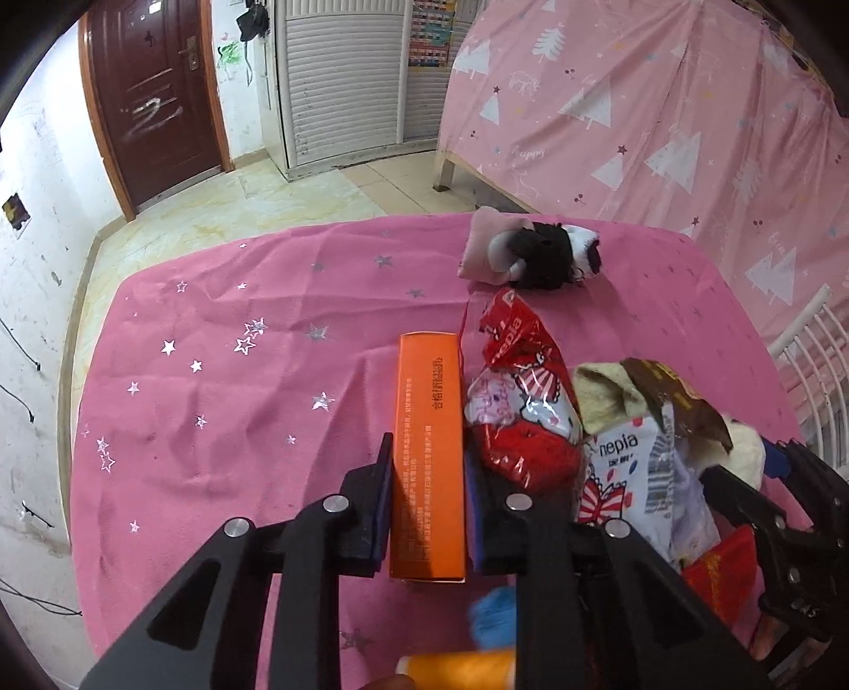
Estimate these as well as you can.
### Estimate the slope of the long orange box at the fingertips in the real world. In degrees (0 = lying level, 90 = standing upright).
5 degrees.

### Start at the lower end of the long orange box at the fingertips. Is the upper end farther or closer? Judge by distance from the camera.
Farther.

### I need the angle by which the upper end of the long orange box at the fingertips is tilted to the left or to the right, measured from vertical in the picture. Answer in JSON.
{"direction": "none", "degrees": 0}

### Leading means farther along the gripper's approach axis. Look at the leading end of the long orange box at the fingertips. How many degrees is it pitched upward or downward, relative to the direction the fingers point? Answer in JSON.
{"direction": "up", "degrees": 37}

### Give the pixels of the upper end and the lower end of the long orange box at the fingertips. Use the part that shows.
(428, 332) and (428, 581)

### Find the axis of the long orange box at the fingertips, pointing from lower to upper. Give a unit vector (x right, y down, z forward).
(0.01, -0.76, 0.64)

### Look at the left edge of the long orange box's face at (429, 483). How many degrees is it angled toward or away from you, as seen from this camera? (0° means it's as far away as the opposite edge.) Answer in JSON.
{"direction": "away", "degrees": 2}

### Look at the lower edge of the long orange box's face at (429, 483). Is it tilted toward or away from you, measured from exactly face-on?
Toward.

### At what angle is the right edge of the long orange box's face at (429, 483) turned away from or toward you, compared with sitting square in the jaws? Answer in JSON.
{"direction": "toward", "degrees": 3}

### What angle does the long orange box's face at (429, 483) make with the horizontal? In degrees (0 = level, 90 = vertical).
9 degrees.

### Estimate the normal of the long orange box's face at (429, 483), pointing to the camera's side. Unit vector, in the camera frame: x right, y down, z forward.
(-0.04, -0.64, -0.77)

